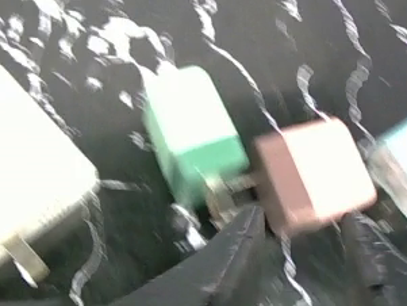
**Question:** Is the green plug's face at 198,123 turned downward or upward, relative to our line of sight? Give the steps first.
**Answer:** Normal (right, down, forward): [0.10, -0.41, -0.91]
Result: up

